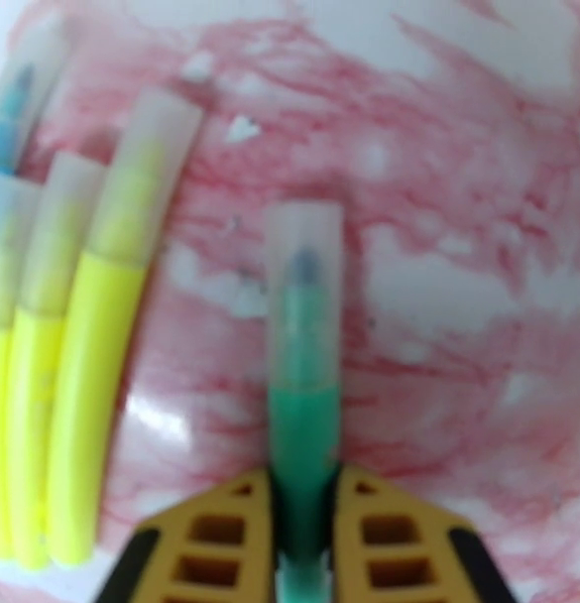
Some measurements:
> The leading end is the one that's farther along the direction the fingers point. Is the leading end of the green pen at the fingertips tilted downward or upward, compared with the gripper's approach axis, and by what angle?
Up by 65°
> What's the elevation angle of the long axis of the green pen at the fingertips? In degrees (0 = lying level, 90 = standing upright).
4°
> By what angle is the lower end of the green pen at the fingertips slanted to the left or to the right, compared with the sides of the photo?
0°
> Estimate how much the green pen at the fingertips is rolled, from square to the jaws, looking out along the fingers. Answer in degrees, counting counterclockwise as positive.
-1
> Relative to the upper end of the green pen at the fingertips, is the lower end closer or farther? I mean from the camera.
Farther
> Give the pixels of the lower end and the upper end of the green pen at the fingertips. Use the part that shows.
<304, 602> and <305, 201>
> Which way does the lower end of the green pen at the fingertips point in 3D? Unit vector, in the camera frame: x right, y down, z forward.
x=0.00, y=1.00, z=0.07
